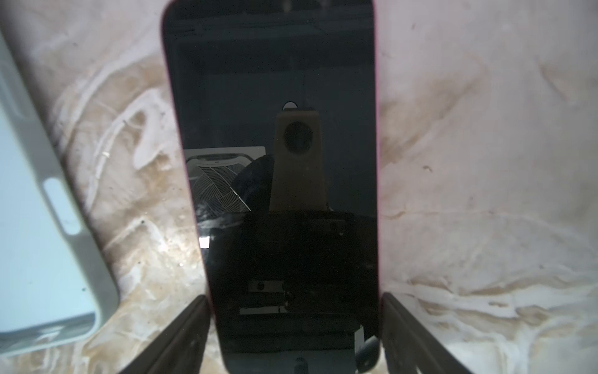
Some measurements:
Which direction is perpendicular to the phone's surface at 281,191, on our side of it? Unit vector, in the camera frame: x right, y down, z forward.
(0.01, 0.16, -0.99)
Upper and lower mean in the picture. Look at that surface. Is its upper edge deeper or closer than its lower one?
Closer
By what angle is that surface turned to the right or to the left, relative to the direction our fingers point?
1° to the left
